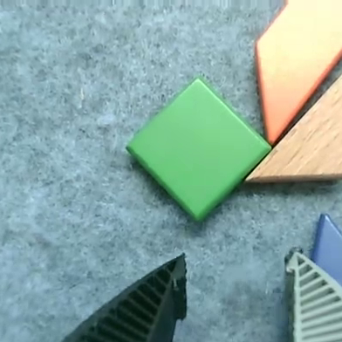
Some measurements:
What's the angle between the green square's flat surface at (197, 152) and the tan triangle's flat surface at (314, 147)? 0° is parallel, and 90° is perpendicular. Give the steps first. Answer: Normal (right, down, forward): x=-0.13, y=-0.19, z=-0.97
Other normal: x=-0.11, y=-0.19, z=-0.97
Result: 1 degree
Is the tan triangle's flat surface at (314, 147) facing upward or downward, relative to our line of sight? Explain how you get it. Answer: Normal (right, down, forward): x=-0.11, y=-0.19, z=-0.97
Result: up
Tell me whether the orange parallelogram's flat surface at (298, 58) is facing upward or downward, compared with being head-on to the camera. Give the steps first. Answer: Normal (right, down, forward): x=-0.15, y=-0.14, z=-0.98
Result: up
